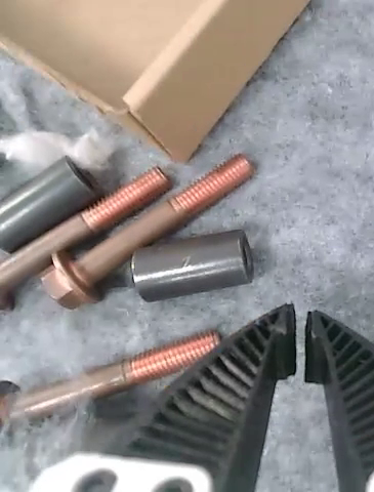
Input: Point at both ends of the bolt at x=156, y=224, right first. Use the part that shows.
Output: x=250, y=163 and x=48, y=293
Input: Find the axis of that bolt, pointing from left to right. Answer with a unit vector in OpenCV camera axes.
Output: [0.81, -0.57, -0.12]
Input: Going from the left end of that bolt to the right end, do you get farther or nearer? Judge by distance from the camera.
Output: nearer
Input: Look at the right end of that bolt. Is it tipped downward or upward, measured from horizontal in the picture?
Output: up
